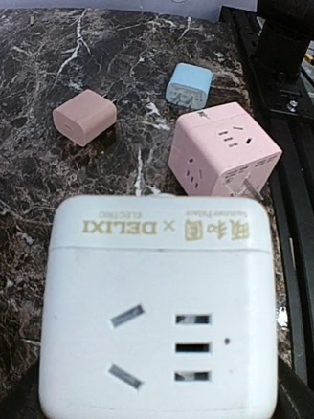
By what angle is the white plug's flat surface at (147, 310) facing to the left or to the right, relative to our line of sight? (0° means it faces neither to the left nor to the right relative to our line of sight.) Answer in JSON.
{"direction": "left", "degrees": 3}
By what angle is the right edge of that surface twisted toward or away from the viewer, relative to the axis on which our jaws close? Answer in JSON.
{"direction": "toward", "degrees": 1}
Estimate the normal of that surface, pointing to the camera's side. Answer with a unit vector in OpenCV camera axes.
x=-0.03, y=-0.36, z=-0.93
